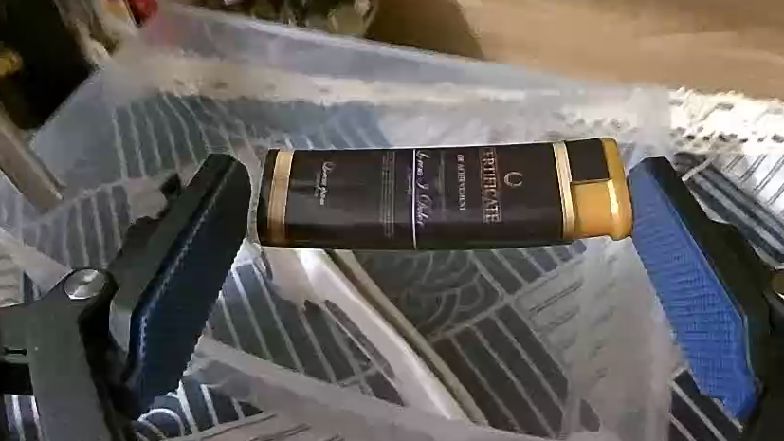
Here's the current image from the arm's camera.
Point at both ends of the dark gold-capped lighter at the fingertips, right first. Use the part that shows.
632,191 and 254,198
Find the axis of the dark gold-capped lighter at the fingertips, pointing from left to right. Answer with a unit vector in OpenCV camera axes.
[0.99, 0.00, -0.16]
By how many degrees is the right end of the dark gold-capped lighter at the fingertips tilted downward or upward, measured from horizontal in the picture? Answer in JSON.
{"direction": "up", "degrees": 1}
